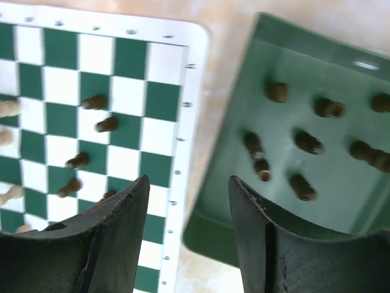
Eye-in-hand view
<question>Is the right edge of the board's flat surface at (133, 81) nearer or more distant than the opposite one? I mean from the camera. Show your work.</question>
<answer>Normal (right, down, forward): [-0.14, 0.22, -0.97]
Result: Nearer</answer>
